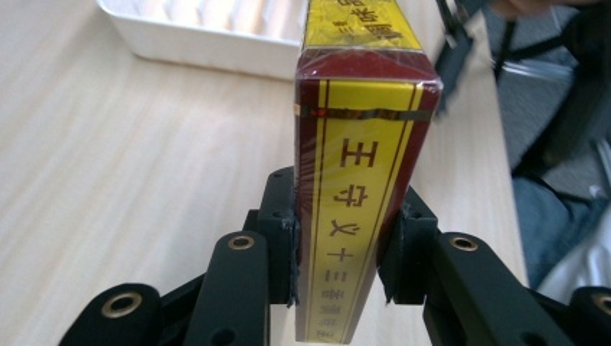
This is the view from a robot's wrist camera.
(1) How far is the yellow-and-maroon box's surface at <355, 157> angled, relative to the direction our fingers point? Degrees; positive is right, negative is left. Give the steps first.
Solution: Normal (right, down, forward): [-0.03, 0.63, -0.78]
Fingers: [0.00, -0.30, 0.95]
Result: -2
